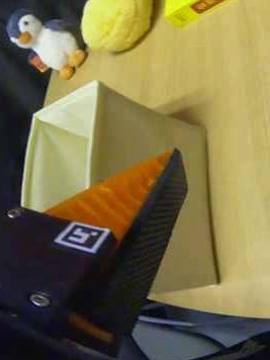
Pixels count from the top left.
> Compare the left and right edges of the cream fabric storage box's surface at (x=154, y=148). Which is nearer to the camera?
Left
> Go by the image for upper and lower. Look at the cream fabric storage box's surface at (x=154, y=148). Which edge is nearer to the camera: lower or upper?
Lower
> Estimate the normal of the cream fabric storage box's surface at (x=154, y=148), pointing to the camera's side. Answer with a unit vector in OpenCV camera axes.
[0.57, -0.10, -0.81]
